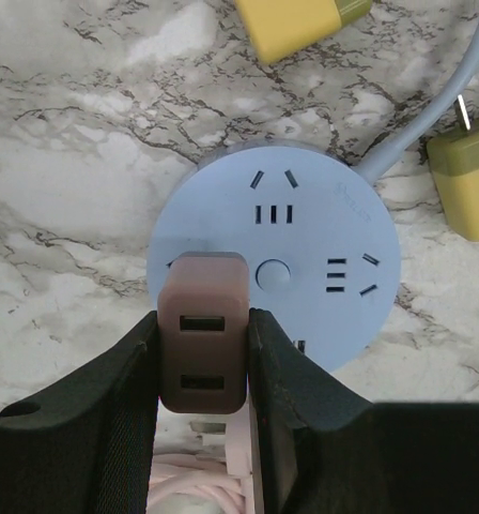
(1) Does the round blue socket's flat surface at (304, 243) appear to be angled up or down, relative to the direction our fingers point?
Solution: Up.
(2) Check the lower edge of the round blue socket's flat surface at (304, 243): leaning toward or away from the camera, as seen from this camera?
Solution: Away from the camera.
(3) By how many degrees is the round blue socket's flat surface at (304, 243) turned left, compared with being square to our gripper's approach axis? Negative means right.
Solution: 0
